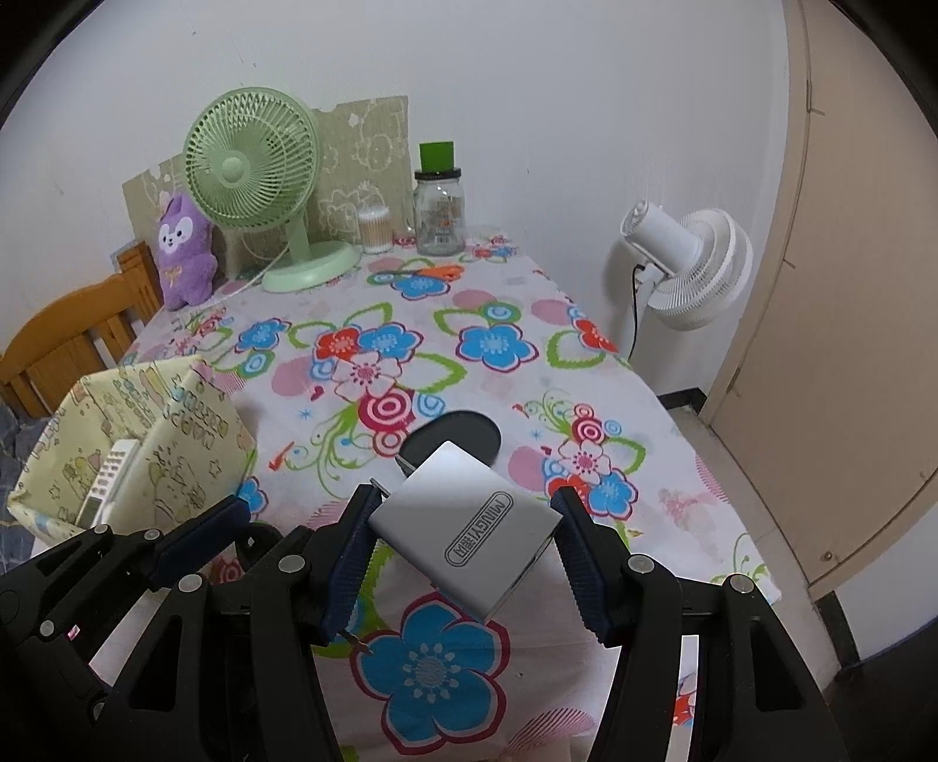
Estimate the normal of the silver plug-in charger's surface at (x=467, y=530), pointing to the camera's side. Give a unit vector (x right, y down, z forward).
(-0.07, -0.69, -0.72)
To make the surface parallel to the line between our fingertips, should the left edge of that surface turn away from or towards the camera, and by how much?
turn it 5 deg towards the camera
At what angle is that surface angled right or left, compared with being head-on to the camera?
4 deg left
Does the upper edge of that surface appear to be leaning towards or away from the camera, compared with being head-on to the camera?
away
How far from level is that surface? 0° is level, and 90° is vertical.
6 deg
